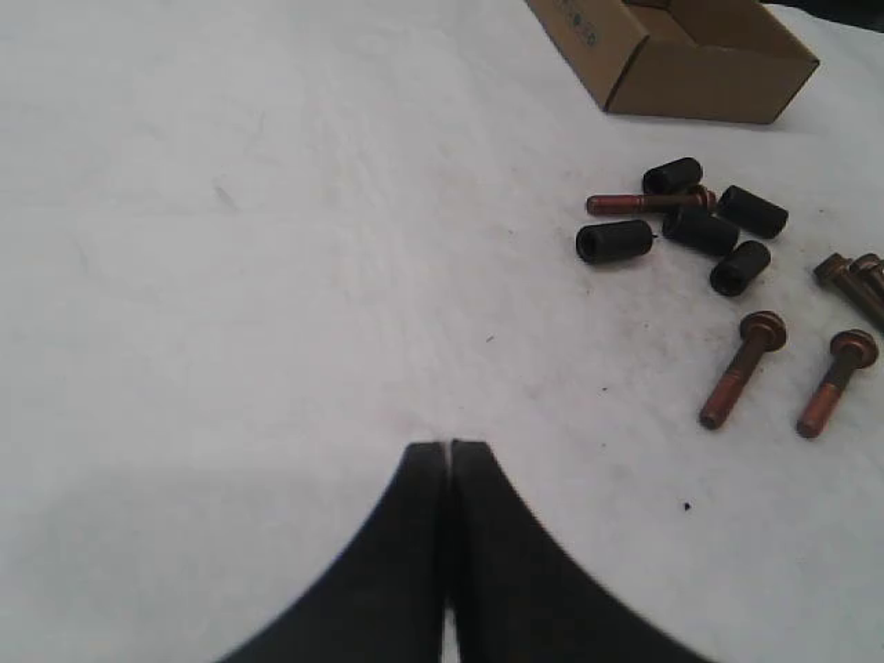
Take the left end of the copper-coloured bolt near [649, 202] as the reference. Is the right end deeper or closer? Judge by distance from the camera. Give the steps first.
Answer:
Ends: right [716, 197]; left [586, 208]
Axis, left to right (right, down, forward): [0.94, -0.13, 0.33]
Result: Deeper.
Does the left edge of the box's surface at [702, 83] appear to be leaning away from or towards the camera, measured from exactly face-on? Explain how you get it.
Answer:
Normal (right, down, forward): [0.29, 0.79, -0.53]
Result: Towards the camera.
